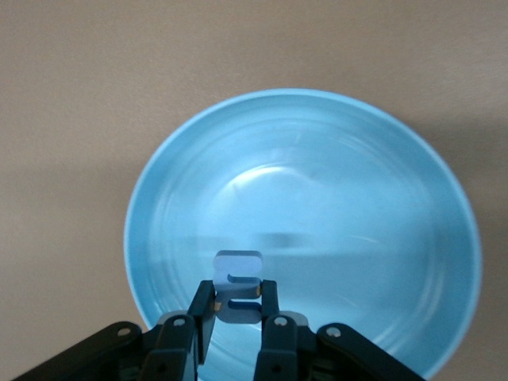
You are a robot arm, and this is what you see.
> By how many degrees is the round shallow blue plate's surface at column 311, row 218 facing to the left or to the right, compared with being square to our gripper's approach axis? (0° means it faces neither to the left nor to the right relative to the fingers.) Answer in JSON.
{"direction": "left", "degrees": 11}
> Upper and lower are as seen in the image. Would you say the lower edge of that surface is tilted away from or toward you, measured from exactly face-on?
away
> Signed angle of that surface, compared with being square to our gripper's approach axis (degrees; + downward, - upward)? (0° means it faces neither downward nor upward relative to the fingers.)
7
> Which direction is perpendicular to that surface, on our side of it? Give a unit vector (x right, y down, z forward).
(-0.19, 0.20, -0.96)
